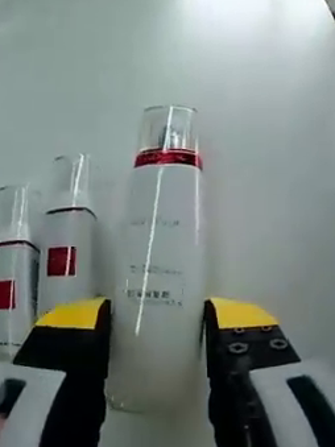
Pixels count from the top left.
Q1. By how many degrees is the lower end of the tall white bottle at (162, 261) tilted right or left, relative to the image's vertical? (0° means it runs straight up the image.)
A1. left by 4°

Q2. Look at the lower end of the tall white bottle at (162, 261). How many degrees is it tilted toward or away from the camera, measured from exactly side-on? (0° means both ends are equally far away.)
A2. toward the camera by 21°

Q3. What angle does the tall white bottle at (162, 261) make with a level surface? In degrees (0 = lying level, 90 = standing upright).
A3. 3°

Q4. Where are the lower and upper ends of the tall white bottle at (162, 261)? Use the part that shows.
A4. (150, 412) and (170, 106)

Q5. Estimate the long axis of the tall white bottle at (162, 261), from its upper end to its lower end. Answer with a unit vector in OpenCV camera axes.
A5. (-0.05, 0.92, -0.39)

